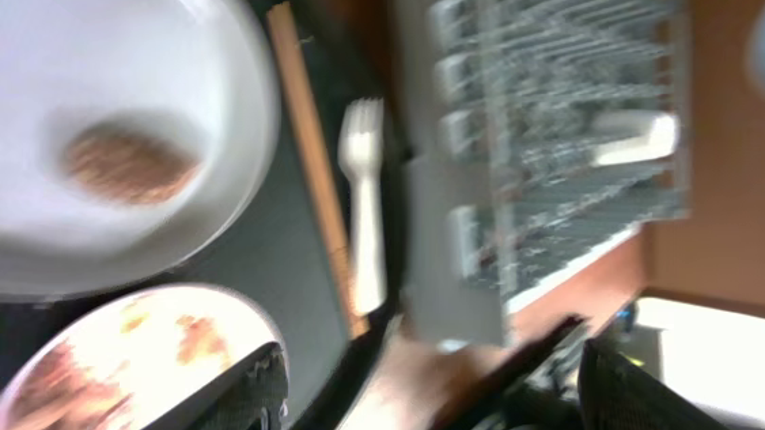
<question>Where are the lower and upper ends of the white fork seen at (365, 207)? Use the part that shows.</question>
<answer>(371, 314) and (359, 99)</answer>
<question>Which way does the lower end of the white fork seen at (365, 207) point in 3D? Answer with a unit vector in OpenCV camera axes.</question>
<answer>[0.05, 0.99, 0.09]</answer>
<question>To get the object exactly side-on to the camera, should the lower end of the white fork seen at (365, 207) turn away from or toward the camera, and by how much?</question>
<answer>turn it 4 degrees toward the camera</answer>
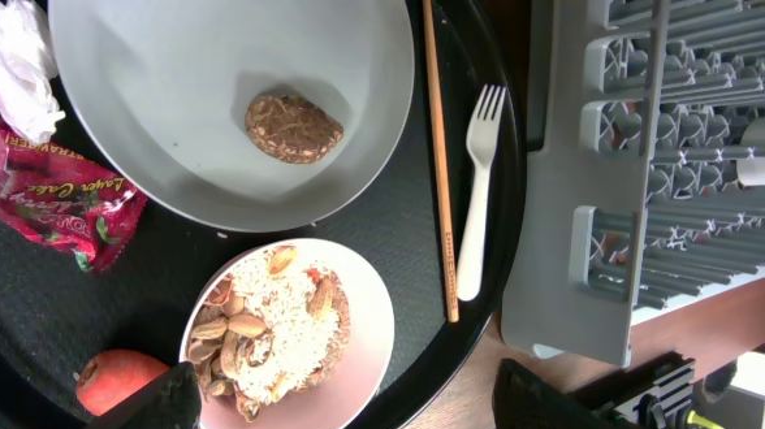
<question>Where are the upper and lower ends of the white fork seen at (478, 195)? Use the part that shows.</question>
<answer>(488, 85) and (467, 300)</answer>
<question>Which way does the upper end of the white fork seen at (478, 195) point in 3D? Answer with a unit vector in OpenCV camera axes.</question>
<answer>[0.07, -0.99, -0.09]</answer>
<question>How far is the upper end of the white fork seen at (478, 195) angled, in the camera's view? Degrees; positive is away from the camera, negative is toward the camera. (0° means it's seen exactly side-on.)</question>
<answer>-2</answer>
